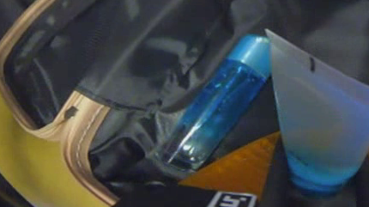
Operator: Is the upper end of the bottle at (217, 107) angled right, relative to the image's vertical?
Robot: Yes.
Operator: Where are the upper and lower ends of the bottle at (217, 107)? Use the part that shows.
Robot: (269, 40) and (168, 174)
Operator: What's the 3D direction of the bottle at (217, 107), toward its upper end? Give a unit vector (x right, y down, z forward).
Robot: [0.58, -0.81, -0.02]
